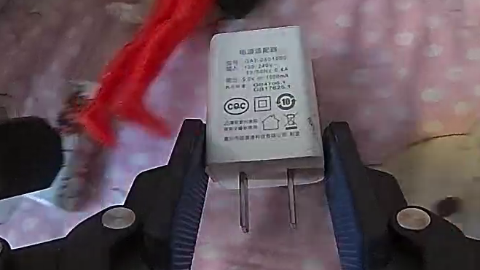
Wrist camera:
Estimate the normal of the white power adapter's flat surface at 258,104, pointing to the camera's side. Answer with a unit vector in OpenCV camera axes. (-0.20, -0.39, -0.90)
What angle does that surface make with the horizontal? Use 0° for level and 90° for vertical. 6°.
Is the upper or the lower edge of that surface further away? The upper edge.
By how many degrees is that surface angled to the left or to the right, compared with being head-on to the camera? 11° to the left.
